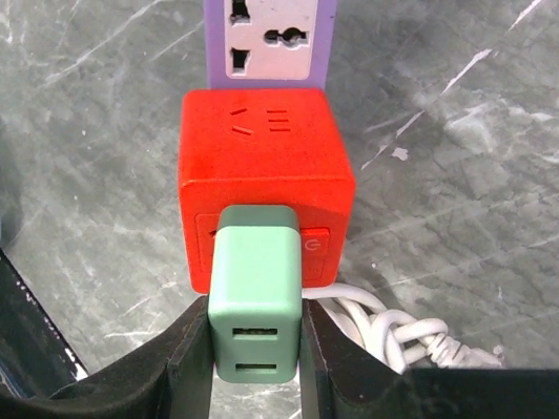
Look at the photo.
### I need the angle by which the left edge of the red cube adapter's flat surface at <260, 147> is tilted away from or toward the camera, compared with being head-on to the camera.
2 degrees toward the camera

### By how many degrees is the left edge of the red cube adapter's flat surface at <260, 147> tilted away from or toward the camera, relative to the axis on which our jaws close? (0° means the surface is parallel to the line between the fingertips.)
3 degrees toward the camera

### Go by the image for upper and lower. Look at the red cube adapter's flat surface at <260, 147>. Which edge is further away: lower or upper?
the upper edge

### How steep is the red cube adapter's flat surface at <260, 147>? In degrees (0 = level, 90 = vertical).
50 degrees

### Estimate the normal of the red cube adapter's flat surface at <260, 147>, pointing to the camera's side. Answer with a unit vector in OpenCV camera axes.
(0.05, -0.70, -0.71)

